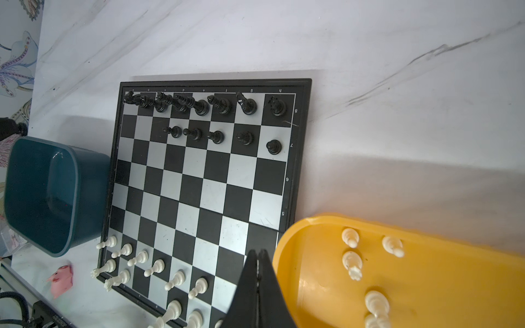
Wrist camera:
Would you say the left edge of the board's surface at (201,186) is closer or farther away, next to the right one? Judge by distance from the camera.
Farther away
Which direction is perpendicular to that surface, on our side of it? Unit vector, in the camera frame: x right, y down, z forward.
(-0.33, -0.01, -0.94)
